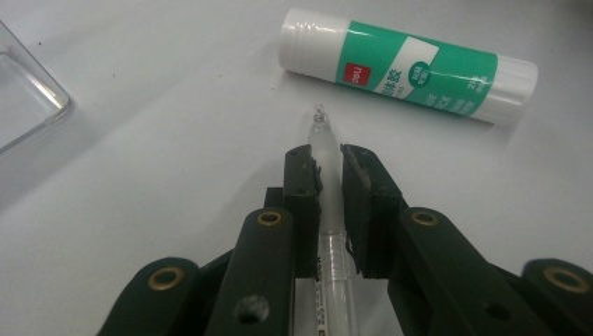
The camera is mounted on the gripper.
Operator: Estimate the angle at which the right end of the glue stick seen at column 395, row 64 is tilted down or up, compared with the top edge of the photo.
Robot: 16° down.
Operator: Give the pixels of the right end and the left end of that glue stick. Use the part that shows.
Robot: column 527, row 102 and column 281, row 33
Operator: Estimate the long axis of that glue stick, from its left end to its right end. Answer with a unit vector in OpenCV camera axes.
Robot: x=0.94, y=0.31, z=-0.11
